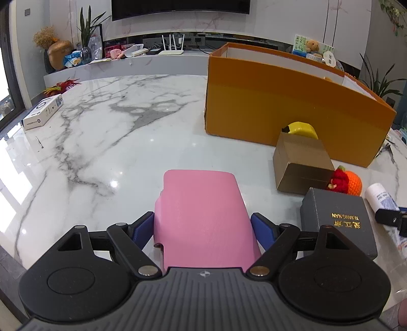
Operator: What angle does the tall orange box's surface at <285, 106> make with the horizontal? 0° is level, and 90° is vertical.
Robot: 89 degrees
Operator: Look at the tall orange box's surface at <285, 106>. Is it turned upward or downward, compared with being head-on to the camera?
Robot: downward
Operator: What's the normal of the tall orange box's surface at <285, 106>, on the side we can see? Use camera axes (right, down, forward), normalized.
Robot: x=-0.22, y=0.64, z=-0.74
